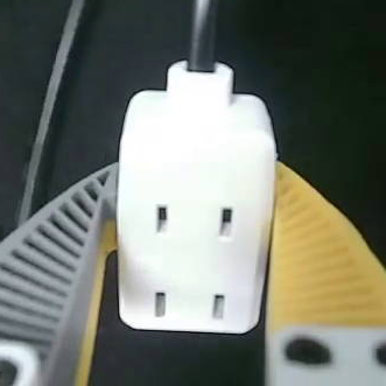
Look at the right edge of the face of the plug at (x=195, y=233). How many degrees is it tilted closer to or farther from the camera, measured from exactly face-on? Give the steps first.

Normal (right, down, forward): x=0.05, y=0.46, z=-0.89
Result: 4° farther from the camera.

